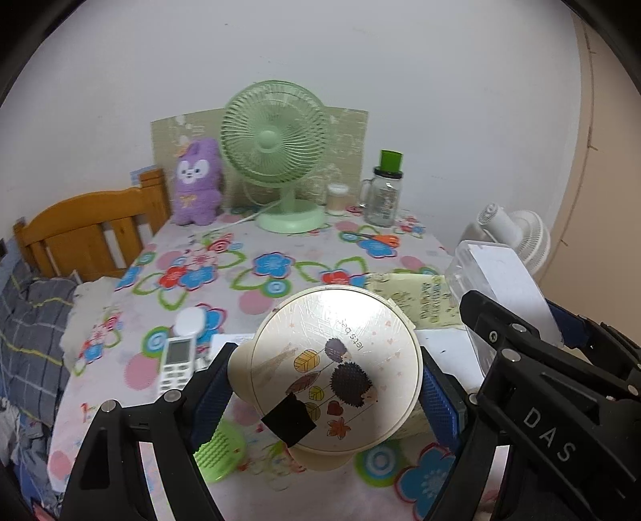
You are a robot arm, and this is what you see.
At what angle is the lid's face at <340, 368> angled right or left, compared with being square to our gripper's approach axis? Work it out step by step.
Normal (right, down, forward): x=0.00, y=-0.34, z=-0.94
Fingers: x=0.00, y=-0.19, z=0.98
Result: 0 deg.
